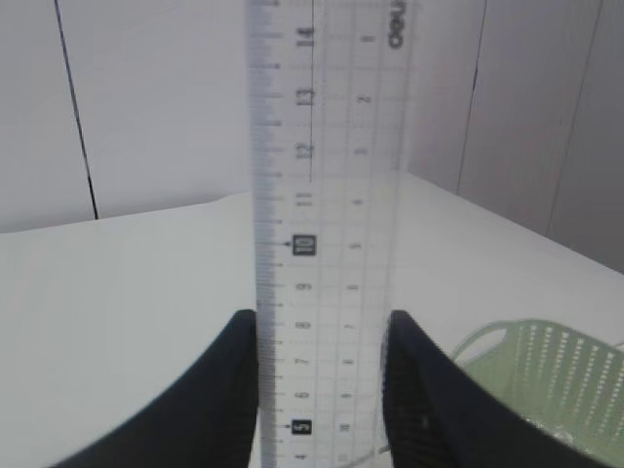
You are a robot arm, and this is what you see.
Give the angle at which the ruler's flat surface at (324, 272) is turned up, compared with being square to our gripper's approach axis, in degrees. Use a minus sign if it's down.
-2
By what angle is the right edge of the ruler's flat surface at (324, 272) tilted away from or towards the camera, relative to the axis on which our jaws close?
5° away
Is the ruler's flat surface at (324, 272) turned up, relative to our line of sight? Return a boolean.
false
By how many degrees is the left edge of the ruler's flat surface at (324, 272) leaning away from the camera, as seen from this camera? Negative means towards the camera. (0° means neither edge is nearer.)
-7
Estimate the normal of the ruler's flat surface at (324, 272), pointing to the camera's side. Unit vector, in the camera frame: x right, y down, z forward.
(0.08, 0.41, -0.91)
